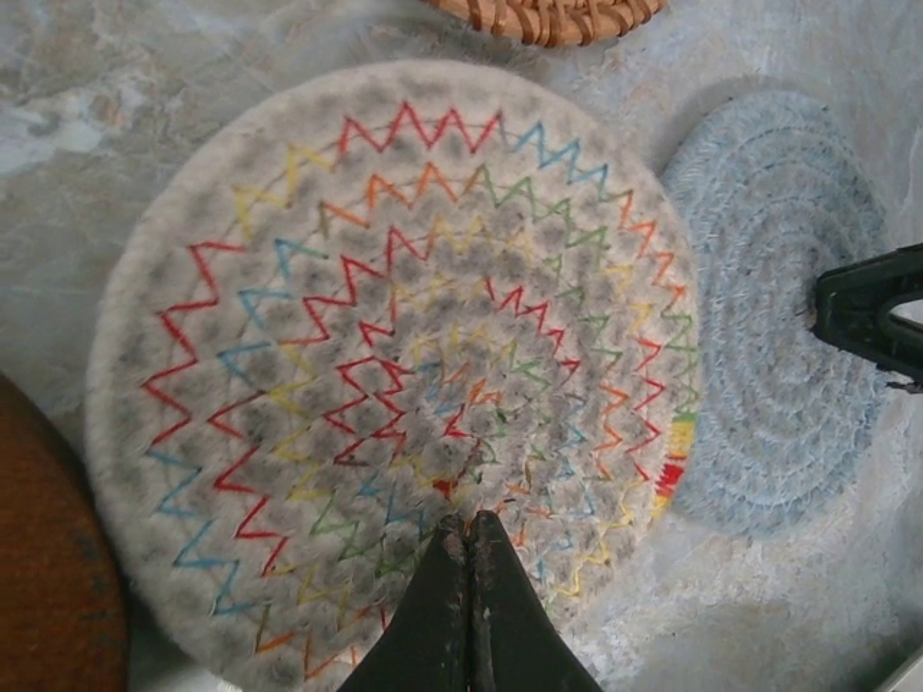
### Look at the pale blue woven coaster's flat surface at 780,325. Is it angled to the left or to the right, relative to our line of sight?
to the right

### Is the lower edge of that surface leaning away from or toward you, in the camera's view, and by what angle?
away from me by 5°

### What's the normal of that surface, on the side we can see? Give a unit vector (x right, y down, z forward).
[0.48, 0.07, -0.88]

